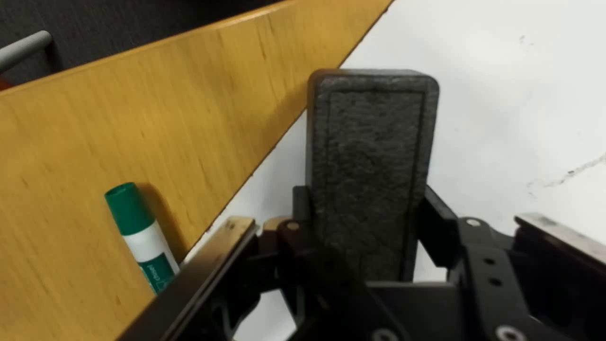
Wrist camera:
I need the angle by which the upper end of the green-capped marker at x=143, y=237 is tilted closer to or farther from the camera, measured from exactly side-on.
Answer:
16 degrees closer to the camera.
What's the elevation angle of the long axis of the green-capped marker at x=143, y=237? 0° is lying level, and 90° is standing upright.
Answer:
2 degrees.
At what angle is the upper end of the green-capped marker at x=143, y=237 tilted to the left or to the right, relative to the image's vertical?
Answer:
29 degrees to the left.
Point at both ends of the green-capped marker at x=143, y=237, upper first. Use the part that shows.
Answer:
x=116, y=186 and x=170, y=286
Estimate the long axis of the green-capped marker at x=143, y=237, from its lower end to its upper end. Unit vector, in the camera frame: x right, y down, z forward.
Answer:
(-0.33, -0.90, -0.28)
